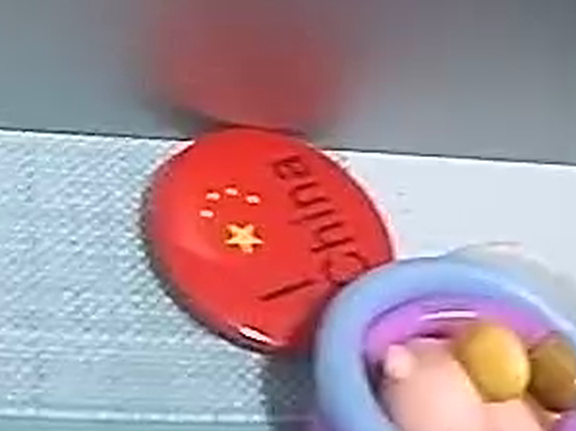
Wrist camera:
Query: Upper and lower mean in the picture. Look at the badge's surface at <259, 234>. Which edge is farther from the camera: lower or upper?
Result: Upper
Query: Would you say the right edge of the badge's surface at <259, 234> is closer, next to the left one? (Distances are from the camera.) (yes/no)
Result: No
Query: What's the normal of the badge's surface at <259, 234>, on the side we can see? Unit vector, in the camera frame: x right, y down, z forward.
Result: (0.39, -0.54, -0.74)
